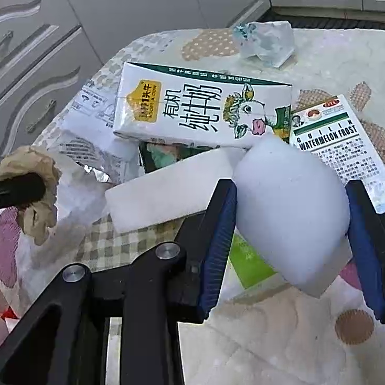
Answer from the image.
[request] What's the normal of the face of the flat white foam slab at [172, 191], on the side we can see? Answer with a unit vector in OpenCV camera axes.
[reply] x=-0.31, y=-0.08, z=-0.95
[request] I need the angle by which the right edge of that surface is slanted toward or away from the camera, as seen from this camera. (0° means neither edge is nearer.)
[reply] Toward the camera by 22 deg.
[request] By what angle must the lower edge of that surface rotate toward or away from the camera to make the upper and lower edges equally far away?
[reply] Turn it away from the camera by 5 deg.
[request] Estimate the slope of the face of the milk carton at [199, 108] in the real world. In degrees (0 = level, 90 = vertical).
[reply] 46 deg.
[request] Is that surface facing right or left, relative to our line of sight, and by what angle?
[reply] Right by 2 deg.
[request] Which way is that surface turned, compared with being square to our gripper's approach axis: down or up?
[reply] Up.
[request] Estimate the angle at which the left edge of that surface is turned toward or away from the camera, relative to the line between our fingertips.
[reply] Toward the camera by 17 deg.
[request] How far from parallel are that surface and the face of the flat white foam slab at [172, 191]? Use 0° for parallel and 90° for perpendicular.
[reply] 21 deg.
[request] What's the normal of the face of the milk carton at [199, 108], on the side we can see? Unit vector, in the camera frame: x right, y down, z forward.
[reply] x=0.02, y=0.06, z=-1.00
